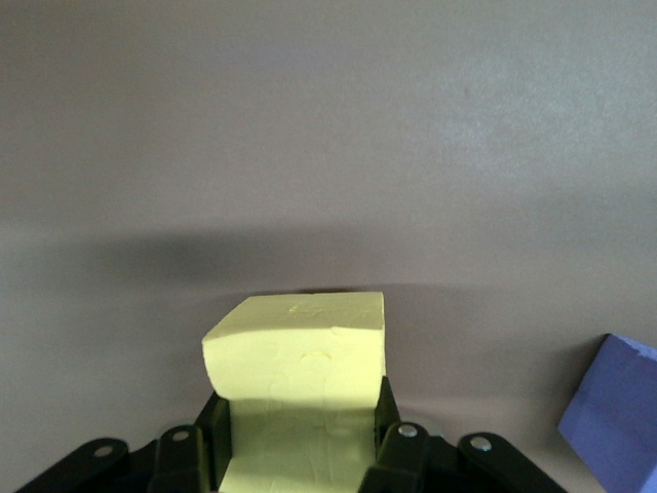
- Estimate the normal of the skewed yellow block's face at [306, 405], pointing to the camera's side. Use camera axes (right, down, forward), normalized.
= (-0.08, 0.09, -0.99)
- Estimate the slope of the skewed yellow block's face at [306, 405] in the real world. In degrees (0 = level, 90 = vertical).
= 3 deg
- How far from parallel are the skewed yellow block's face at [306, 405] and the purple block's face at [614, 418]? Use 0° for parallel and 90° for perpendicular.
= 90 deg
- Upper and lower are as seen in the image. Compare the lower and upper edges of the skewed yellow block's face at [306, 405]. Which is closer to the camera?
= the upper edge
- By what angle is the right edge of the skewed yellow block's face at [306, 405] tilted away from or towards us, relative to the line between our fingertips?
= towards us by 5 deg
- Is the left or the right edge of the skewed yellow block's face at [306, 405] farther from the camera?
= the left edge
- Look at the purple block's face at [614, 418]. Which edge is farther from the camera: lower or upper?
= the upper edge
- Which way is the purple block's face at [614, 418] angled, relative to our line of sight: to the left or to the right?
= to the left
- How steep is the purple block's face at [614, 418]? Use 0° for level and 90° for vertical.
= 90 deg
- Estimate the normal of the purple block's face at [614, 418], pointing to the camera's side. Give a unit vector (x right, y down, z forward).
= (-0.93, -0.37, 0.05)
